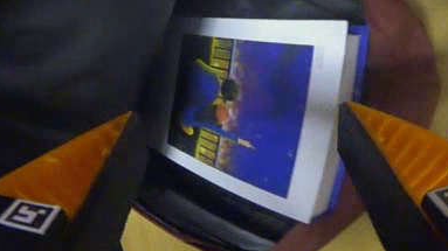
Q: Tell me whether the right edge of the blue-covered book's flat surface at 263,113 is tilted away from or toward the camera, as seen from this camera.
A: toward
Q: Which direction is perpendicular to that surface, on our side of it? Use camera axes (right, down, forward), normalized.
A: [-0.71, 0.08, -0.70]
